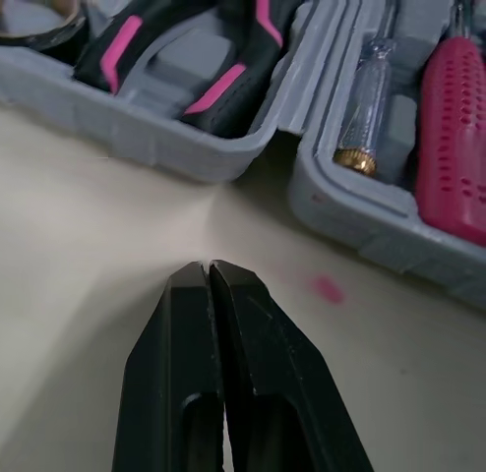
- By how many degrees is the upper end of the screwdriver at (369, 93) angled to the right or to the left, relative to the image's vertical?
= right by 13 degrees
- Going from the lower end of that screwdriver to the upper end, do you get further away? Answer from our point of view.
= yes
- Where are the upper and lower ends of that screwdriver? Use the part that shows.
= (390, 0) and (351, 173)
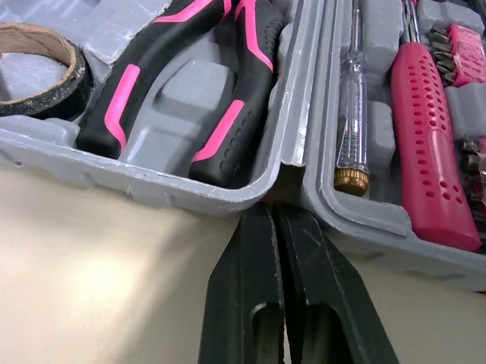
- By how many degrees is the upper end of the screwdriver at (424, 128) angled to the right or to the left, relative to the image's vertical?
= left by 9 degrees
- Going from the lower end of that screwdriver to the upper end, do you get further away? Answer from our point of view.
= yes
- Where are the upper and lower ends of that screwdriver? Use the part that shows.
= (403, 0) and (443, 251)
